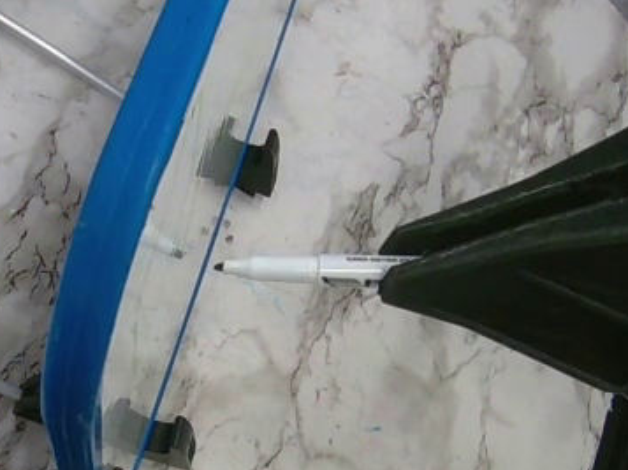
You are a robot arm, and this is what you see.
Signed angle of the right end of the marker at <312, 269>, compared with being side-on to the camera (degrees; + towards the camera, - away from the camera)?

-5

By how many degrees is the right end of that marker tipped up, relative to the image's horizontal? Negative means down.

0

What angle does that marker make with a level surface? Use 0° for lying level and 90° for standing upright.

33°.

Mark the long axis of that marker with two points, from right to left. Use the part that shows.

<415, 269> and <215, 269>

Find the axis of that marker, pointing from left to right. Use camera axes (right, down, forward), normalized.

(1.00, 0.02, 0.08)

